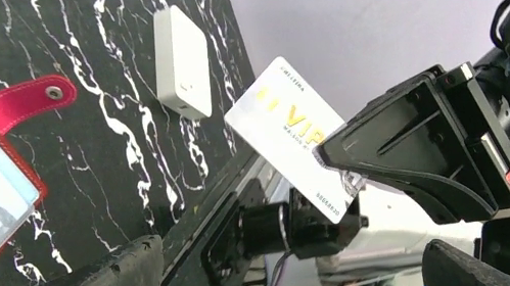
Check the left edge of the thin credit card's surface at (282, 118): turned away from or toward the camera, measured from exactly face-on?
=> Toward.
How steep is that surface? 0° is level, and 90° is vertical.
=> 48 deg.
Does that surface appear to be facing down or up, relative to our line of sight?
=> Up.
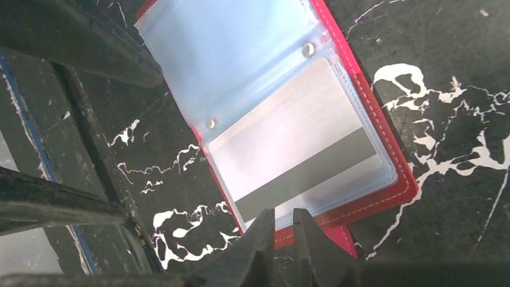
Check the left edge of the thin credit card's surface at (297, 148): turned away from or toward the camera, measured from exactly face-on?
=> Away.
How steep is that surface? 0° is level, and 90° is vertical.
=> 2 deg.
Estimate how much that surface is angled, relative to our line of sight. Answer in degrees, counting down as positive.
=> 10
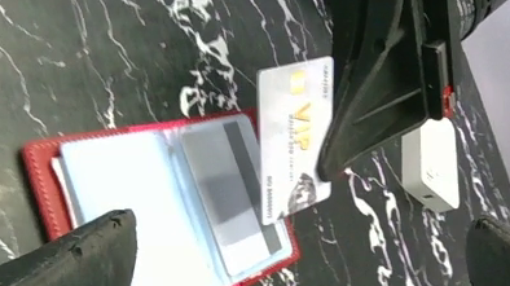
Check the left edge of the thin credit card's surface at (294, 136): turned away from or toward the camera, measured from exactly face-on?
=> Toward.
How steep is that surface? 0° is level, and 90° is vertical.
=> 31 deg.
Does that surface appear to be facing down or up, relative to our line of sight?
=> Down.
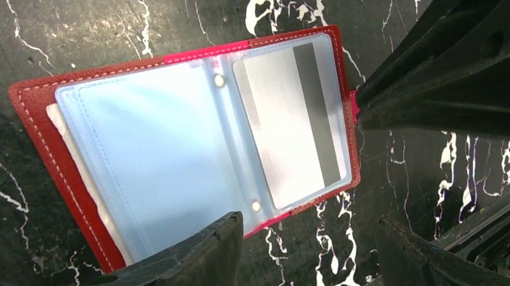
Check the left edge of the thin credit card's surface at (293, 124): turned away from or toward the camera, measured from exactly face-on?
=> Toward.
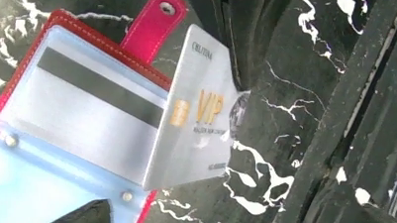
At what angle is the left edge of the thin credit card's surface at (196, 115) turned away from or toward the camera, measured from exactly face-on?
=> Toward by 66 deg.
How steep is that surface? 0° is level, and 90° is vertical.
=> 48 deg.
